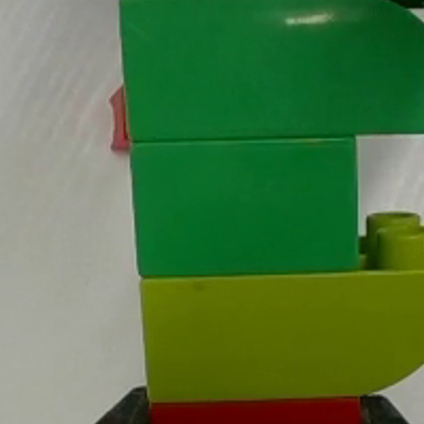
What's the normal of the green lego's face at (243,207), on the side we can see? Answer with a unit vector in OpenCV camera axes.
[-0.06, 0.17, -0.98]

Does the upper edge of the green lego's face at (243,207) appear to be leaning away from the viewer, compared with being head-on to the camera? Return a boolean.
False

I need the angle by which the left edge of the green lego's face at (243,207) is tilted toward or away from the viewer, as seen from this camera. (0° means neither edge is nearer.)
Away from the viewer by 2 degrees.

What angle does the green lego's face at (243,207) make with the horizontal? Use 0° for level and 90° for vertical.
15 degrees.

